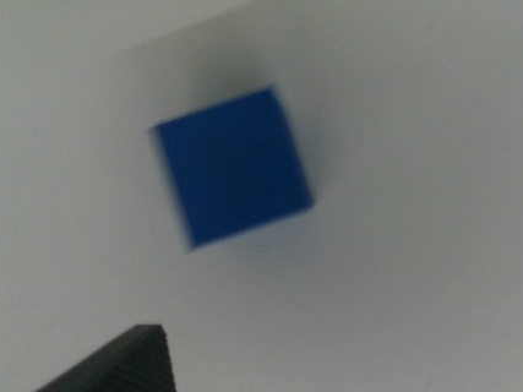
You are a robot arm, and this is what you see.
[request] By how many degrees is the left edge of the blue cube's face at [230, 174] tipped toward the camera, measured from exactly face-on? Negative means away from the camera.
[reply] -9
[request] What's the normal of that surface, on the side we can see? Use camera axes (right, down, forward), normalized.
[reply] [-0.11, 0.02, -0.99]
